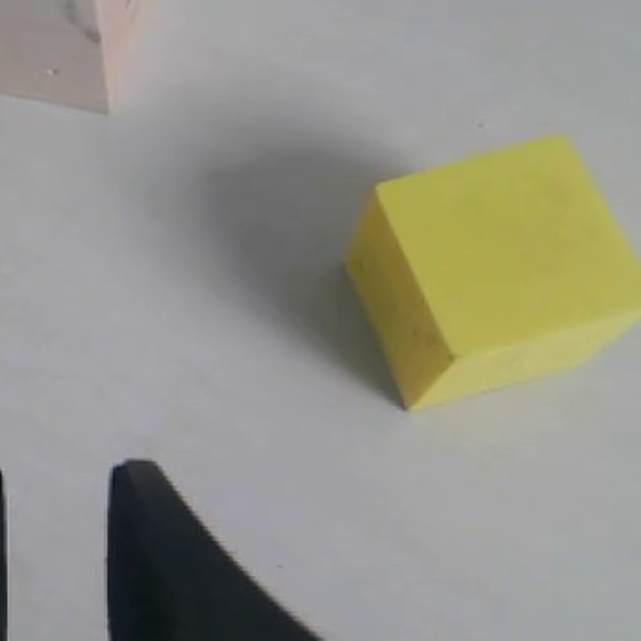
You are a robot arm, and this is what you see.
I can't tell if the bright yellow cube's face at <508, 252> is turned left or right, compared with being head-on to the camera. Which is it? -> Right
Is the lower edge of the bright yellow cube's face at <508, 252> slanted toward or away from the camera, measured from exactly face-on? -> Toward
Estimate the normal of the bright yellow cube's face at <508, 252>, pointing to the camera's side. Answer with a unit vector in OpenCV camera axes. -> x=0.11, y=-0.34, z=-0.93
